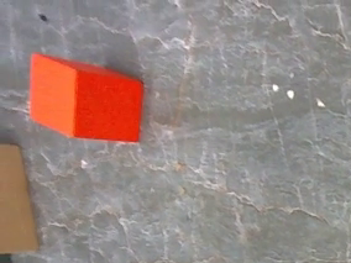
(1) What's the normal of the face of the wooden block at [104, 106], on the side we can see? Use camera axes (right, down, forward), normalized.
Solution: [0.57, 0.25, -0.78]
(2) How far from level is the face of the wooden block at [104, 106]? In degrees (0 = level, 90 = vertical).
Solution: 89 deg.
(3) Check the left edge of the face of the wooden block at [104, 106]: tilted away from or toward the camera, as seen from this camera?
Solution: Toward the camera.
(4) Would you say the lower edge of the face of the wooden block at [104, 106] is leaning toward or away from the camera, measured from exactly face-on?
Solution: Away from the camera.
